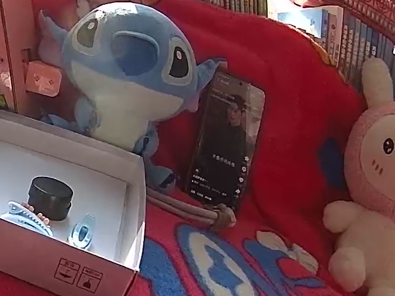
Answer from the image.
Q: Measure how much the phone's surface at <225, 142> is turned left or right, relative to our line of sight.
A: 20° right.
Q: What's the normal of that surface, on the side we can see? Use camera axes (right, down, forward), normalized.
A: [0.28, -0.10, -0.95]
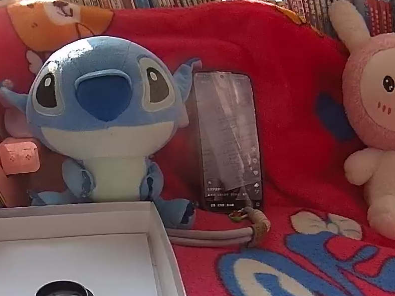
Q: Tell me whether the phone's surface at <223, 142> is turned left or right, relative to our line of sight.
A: Right.
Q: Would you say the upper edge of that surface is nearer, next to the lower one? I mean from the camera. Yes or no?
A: No.
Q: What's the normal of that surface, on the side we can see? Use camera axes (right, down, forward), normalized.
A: [0.26, -0.13, -0.96]
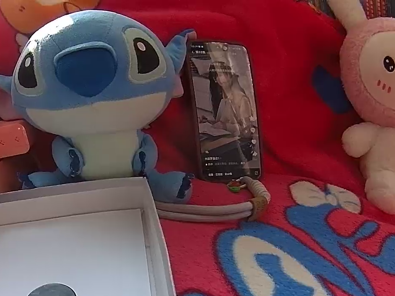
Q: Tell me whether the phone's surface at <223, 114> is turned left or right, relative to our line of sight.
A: Right.
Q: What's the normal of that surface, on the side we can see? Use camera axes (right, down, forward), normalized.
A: [0.26, -0.02, -0.97]
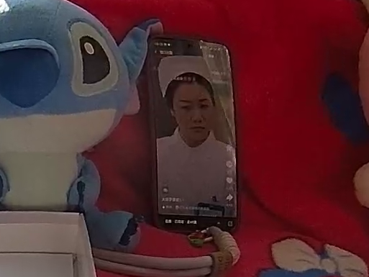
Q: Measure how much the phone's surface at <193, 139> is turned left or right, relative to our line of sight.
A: 17° right.
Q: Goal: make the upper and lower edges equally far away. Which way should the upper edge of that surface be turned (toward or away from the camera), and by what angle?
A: Turn it 6° toward the camera.
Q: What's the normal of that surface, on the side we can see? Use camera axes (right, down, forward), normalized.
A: [0.28, -0.10, -0.96]
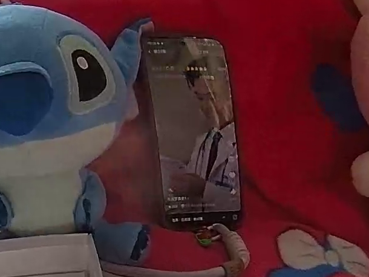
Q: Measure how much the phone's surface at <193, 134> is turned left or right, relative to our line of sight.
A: 19° right.
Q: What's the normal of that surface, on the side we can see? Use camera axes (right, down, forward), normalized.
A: [0.30, -0.02, -0.95]
